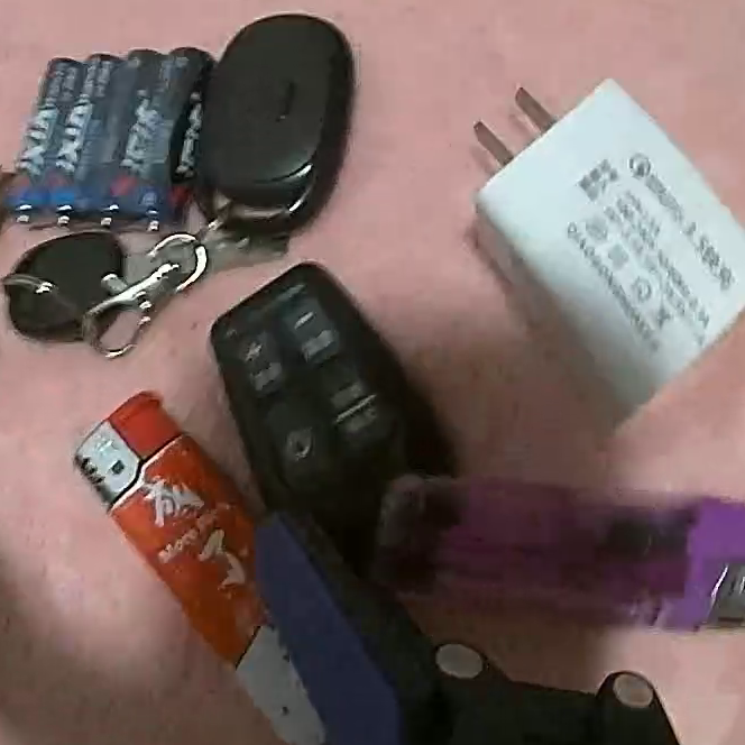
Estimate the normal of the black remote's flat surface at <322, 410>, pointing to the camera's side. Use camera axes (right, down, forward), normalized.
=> (-0.16, -0.19, -0.97)
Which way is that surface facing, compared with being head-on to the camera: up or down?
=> Up.
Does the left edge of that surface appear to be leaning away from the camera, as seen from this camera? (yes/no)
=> Yes.
